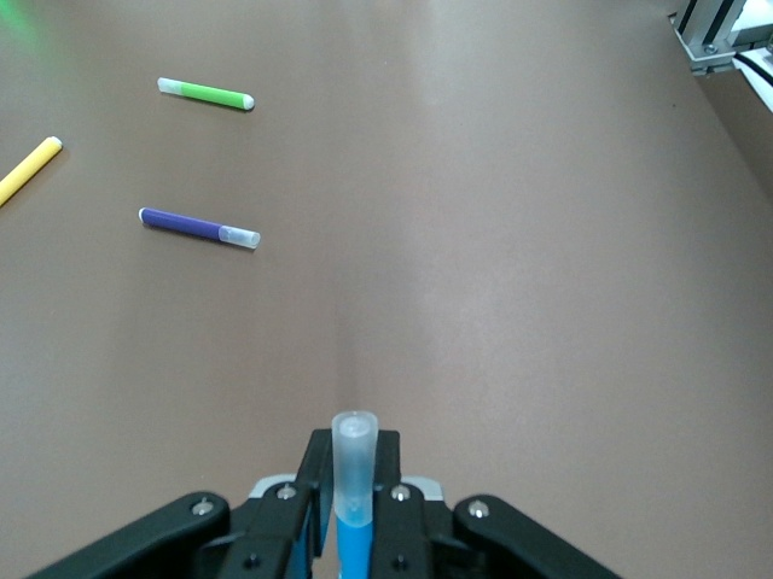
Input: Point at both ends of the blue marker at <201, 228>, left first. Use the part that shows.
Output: <138, 214> and <259, 241>
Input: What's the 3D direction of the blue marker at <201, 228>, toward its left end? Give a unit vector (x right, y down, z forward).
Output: x=-0.94, y=-0.23, z=0.26
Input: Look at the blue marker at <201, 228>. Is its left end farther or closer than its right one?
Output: Farther
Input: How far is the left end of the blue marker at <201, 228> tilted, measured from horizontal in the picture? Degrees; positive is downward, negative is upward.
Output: -13
